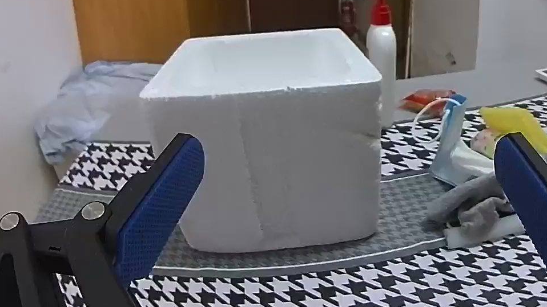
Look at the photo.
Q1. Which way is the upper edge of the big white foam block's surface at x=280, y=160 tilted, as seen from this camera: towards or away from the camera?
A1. towards the camera

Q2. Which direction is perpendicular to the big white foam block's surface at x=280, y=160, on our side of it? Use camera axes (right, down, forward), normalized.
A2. (0.03, 0.54, -0.84)

